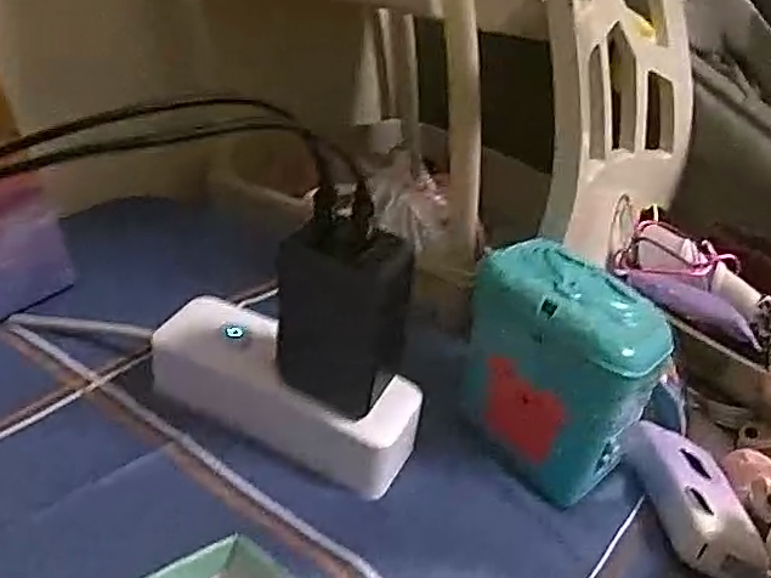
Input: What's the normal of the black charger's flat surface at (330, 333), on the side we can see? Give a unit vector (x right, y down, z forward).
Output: (-0.32, 0.43, -0.84)
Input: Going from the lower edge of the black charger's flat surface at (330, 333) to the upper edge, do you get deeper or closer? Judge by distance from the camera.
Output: closer
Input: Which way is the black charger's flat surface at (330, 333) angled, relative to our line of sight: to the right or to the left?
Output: to the left
